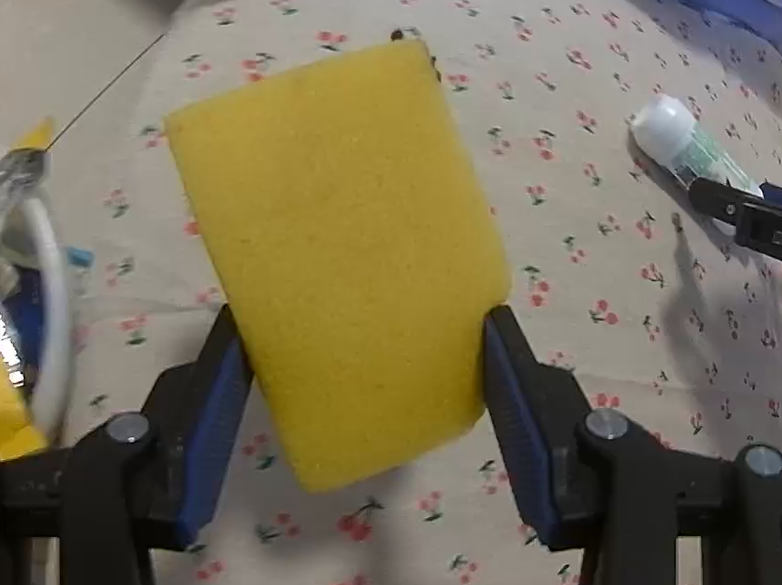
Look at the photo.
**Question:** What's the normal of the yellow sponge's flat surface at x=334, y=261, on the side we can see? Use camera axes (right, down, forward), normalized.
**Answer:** (0.29, 0.04, -0.96)

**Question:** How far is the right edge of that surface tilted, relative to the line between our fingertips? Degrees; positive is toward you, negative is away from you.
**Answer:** -13

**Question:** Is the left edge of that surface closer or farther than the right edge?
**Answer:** Closer

